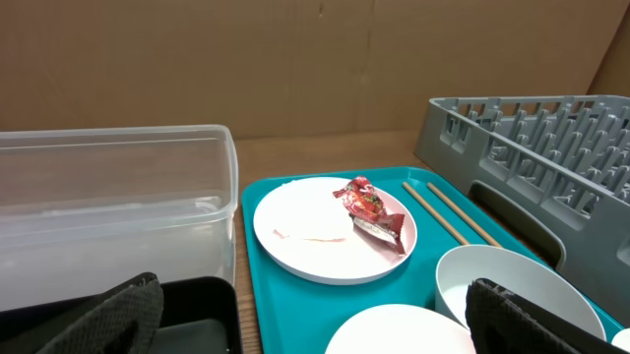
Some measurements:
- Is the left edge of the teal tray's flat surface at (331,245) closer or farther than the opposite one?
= closer
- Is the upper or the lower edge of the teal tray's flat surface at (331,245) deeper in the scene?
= upper
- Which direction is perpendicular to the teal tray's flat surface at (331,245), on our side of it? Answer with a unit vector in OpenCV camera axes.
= x=0.08, y=-0.84, z=-0.54
